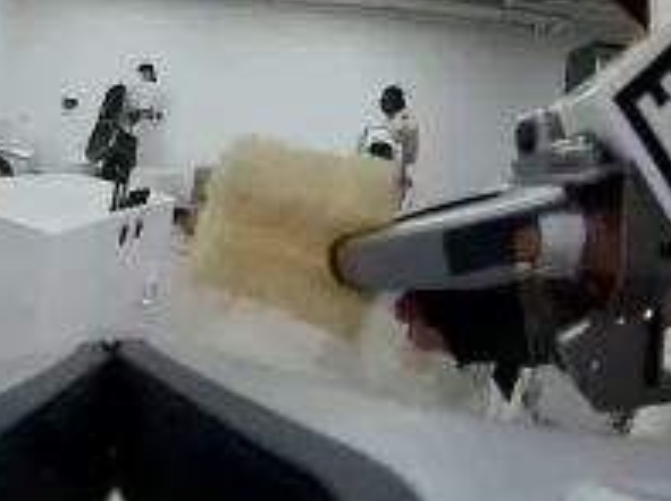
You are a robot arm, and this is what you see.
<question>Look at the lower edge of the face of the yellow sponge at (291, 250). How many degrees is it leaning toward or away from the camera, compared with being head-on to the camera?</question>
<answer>0°.</answer>
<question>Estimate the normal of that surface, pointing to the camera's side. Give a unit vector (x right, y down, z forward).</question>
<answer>x=0.13, y=0.00, z=-0.99</answer>
